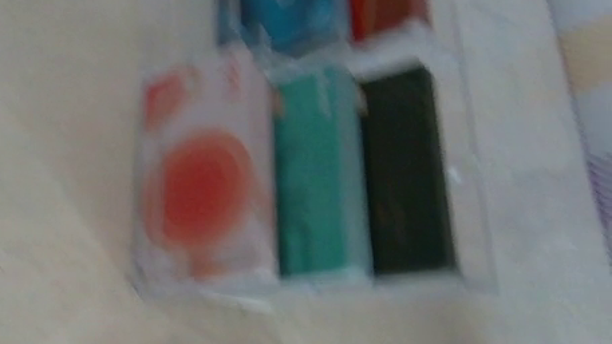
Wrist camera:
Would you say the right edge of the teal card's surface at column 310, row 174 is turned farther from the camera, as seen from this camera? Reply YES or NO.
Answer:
NO
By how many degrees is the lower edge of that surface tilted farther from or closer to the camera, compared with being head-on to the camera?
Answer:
closer by 21°
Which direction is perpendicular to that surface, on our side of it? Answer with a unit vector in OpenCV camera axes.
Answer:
x=-0.35, y=-0.33, z=-0.88
